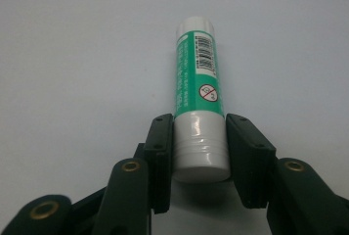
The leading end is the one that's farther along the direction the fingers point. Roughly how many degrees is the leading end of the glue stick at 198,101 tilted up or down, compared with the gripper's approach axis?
45° up
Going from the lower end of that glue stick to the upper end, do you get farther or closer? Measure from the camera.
farther
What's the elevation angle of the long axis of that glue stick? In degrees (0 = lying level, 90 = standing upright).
5°
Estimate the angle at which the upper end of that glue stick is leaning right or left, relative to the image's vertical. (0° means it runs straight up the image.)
2° left
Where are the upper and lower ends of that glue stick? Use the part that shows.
196,16 and 200,182
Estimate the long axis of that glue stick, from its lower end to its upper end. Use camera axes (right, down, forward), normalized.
[0.03, -0.89, 0.46]
